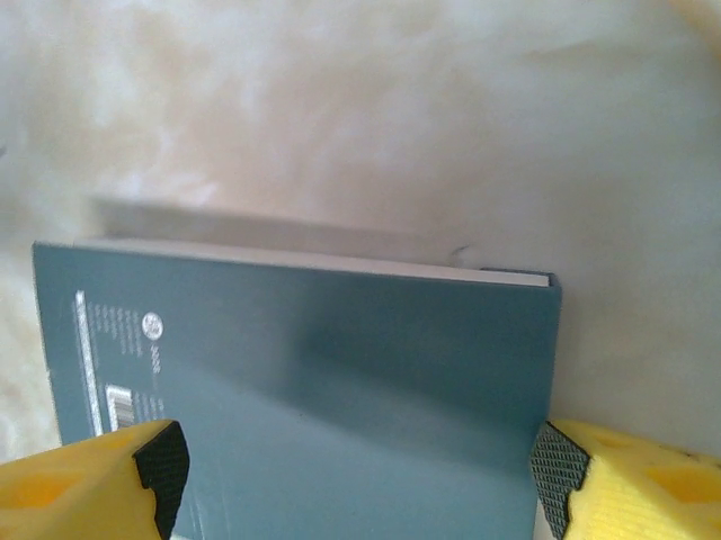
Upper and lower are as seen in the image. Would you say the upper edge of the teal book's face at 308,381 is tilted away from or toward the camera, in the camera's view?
Toward the camera.
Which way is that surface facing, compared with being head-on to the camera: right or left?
Left.
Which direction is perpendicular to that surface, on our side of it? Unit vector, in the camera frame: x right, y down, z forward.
(-0.34, 0.19, -0.92)
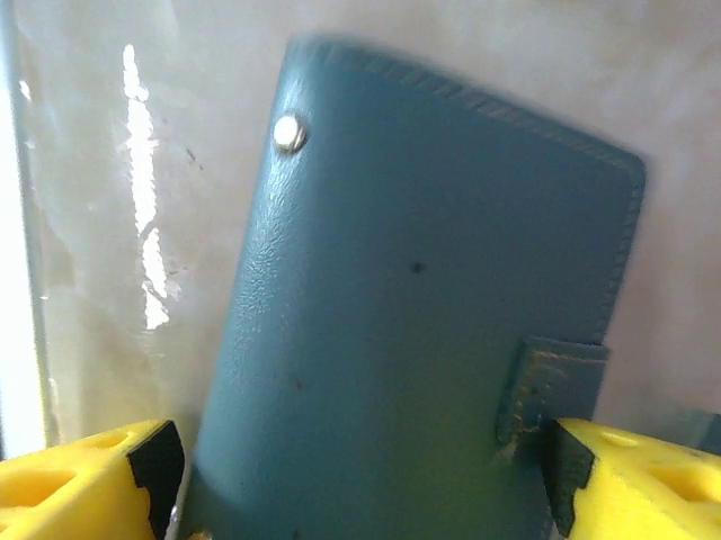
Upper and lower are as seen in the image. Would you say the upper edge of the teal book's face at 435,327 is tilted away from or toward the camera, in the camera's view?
Toward the camera.
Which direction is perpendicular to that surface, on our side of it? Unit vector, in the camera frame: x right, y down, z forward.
(0.32, 0.12, -0.94)
